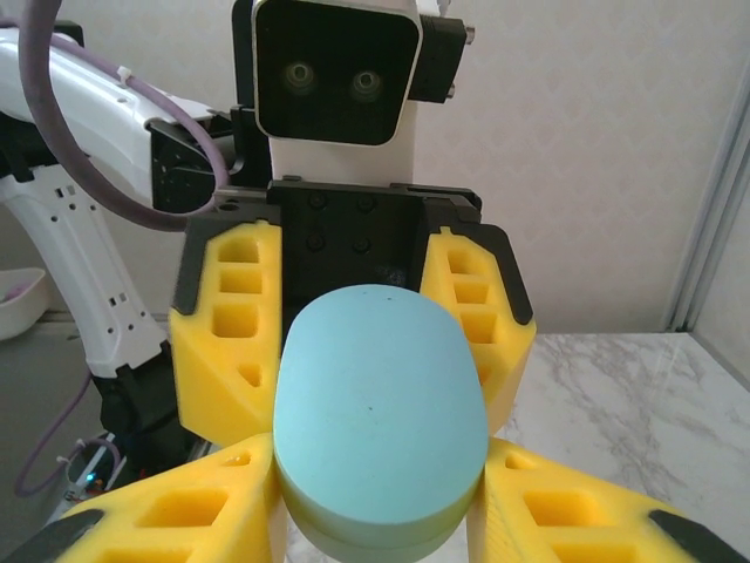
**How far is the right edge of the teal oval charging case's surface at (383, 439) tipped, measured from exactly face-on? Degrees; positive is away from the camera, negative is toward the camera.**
5

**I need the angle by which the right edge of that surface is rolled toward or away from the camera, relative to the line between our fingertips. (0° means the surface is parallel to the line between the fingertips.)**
5 degrees away

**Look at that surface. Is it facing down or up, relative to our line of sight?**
up

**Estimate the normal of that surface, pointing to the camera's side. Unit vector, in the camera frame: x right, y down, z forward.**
x=0.07, y=-0.62, z=-0.78

